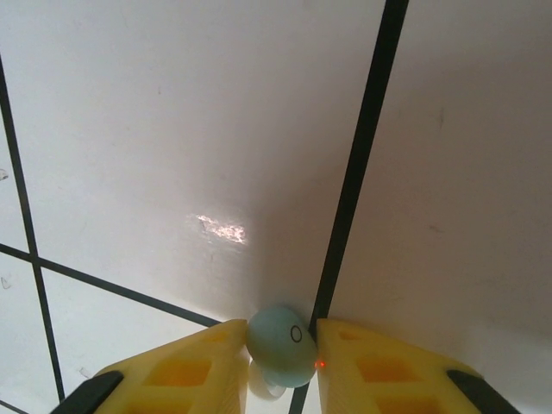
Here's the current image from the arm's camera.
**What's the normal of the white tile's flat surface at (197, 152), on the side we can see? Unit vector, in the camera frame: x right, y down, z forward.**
[-0.30, 0.36, -0.88]

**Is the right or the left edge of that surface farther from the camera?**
Left.

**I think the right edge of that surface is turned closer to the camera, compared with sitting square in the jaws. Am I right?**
Yes.

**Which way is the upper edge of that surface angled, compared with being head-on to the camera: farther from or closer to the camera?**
Closer.

